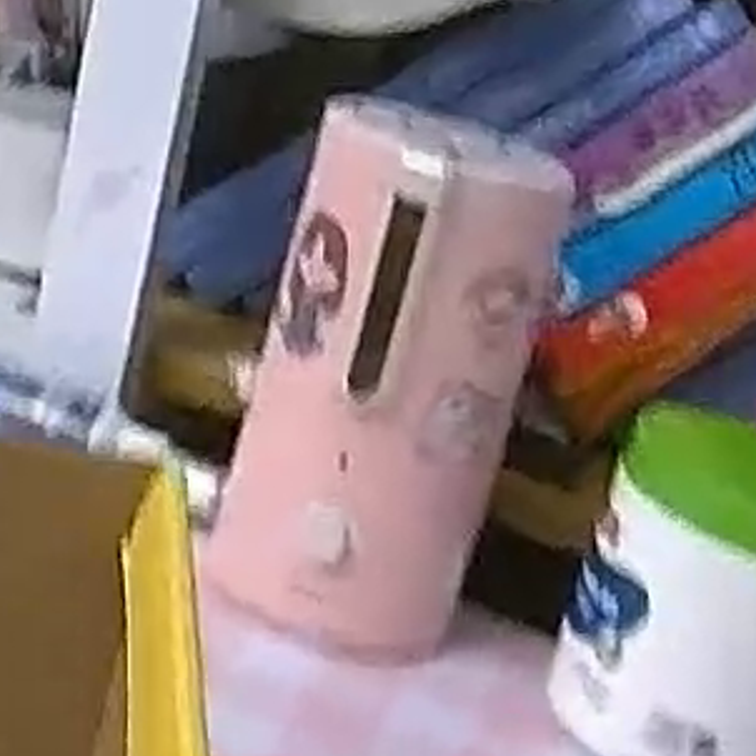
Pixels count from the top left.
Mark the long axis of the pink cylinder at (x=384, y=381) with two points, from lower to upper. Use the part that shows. (x=311, y=641) and (x=449, y=119)
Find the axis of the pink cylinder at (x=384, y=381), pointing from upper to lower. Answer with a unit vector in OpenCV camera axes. (-0.26, 0.93, 0.26)
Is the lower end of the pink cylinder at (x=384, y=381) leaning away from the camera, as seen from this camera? Yes
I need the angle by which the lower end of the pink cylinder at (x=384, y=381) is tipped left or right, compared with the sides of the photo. Left by 15 degrees
